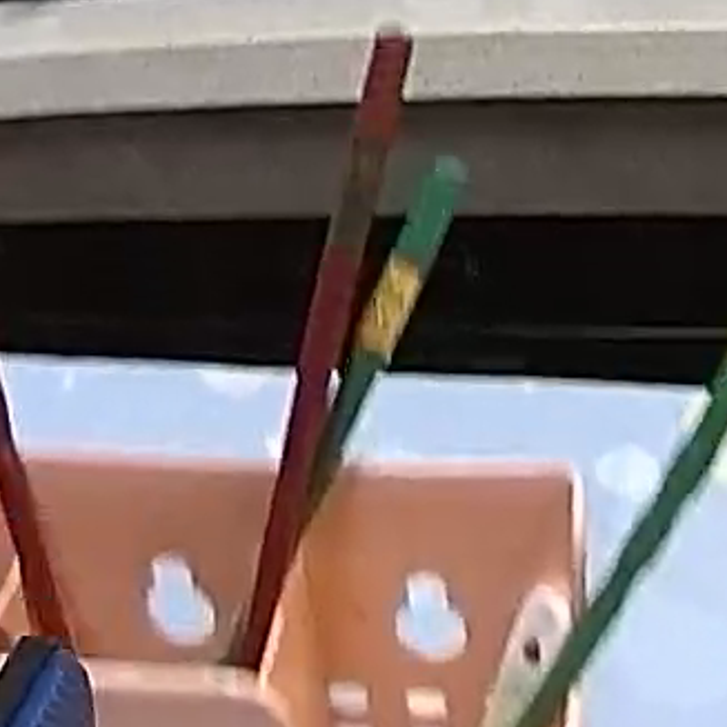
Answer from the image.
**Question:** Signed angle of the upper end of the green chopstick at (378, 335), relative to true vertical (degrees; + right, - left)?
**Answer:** 30

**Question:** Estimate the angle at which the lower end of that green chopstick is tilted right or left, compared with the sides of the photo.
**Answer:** 23 deg left.

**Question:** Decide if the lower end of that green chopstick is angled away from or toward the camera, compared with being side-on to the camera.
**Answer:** Away.

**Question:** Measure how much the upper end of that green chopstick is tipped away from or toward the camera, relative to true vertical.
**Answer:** 16 deg away.

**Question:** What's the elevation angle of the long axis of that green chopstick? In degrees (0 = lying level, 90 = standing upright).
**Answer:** 57 deg.

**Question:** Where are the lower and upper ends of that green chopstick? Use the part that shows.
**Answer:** (303, 516) and (454, 155)

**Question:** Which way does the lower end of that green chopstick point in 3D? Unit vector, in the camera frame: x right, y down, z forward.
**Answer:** (-0.37, 0.89, 0.26)

